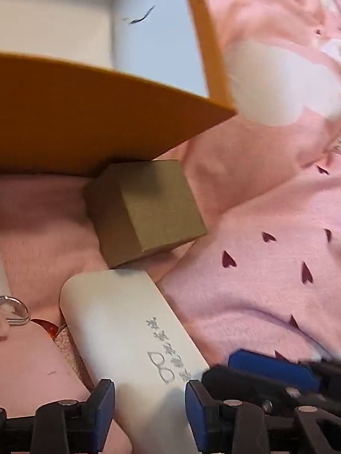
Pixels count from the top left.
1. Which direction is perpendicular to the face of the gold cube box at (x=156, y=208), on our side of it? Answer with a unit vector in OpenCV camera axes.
(0.61, -0.31, -0.73)
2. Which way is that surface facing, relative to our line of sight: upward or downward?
Up
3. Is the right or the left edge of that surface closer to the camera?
The left edge
